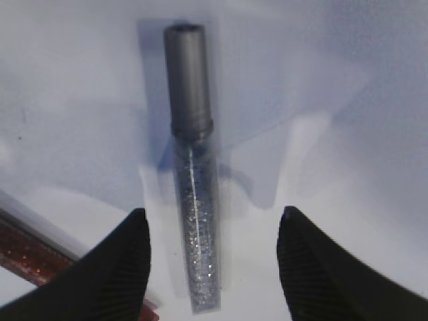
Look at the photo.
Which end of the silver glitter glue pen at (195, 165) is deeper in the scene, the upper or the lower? the lower end
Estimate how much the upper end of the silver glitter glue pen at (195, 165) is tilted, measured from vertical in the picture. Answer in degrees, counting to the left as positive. 4
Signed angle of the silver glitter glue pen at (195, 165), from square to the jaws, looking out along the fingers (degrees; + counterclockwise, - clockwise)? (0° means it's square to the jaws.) 2
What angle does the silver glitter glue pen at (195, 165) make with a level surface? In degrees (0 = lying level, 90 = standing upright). 1 deg
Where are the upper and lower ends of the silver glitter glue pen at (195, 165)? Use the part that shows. (184, 24) and (206, 311)
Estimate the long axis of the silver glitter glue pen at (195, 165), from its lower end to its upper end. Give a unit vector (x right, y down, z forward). [-0.03, -0.82, -0.57]
